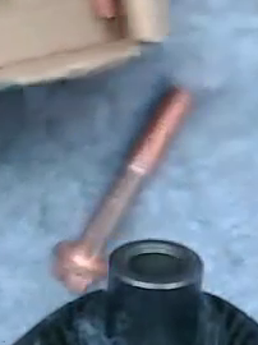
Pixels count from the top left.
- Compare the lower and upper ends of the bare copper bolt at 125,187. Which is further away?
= Lower
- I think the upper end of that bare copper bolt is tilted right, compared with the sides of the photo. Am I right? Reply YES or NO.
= YES
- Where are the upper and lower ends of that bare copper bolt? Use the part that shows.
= 186,90 and 63,286
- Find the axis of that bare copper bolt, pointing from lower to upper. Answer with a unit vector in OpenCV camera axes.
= x=0.51, y=-0.83, z=-0.22
